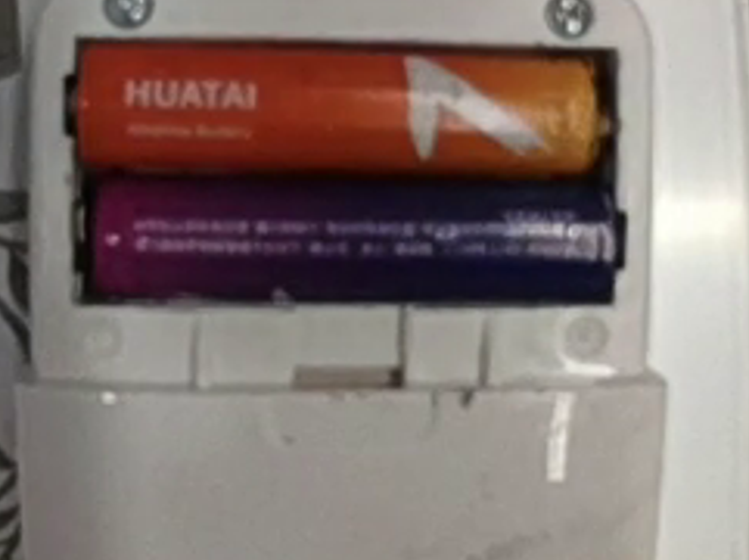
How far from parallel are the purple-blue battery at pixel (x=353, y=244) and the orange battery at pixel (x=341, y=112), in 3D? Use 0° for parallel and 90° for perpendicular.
2 deg
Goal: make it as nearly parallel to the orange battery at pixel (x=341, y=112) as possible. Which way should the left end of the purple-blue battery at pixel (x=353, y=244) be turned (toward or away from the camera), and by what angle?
turn it 2 deg toward the camera
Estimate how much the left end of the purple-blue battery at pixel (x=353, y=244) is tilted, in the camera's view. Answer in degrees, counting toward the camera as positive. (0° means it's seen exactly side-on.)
6
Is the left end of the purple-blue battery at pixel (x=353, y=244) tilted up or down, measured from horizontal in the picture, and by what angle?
1 deg up
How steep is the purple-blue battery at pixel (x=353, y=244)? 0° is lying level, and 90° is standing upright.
2 deg
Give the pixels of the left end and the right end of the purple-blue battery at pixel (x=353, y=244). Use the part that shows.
(x=87, y=235) and (x=620, y=249)
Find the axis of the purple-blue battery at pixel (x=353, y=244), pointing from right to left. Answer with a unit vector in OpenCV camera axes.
[-0.99, -0.02, -0.11]
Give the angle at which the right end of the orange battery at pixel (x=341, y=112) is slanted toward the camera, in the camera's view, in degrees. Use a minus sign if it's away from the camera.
-7
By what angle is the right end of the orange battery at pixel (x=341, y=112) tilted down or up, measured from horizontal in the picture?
2 deg down
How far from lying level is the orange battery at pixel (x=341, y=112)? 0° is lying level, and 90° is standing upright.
0 deg
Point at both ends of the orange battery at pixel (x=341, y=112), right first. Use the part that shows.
(x=607, y=121) and (x=75, y=104)
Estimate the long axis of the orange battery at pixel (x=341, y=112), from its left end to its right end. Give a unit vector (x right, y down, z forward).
[0.99, 0.01, 0.14]
